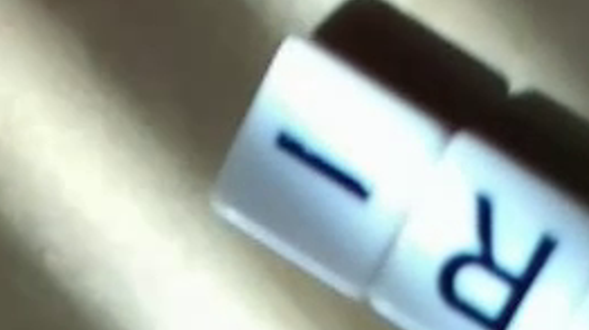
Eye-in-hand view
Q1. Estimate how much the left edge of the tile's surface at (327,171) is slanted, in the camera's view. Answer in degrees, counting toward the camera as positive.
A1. -15

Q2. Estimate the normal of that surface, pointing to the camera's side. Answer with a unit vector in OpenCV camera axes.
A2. (-0.28, 0.01, -0.96)

